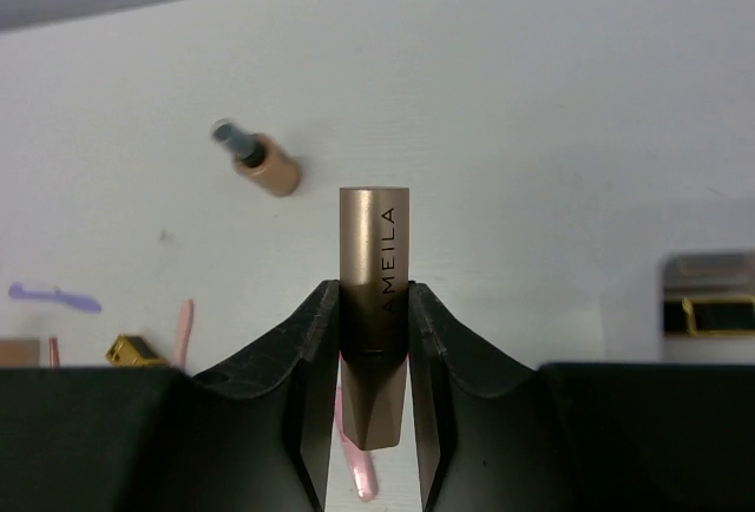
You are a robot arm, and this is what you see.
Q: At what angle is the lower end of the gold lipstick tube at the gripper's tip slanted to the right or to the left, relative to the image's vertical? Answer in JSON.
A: {"direction": "left", "degrees": 2}
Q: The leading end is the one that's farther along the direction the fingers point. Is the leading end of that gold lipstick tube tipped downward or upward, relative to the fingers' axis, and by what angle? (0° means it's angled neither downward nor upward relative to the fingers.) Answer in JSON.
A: {"direction": "up", "degrees": 49}
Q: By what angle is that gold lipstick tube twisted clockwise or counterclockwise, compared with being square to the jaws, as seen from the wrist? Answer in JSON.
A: {"direction": "CW", "degrees": 3}
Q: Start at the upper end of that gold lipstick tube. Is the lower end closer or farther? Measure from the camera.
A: farther
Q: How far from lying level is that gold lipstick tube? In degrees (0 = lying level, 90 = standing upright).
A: 20°
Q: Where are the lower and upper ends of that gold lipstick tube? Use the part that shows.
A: (370, 450) and (378, 187)
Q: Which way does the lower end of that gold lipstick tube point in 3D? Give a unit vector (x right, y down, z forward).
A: (-0.03, 0.98, 0.19)
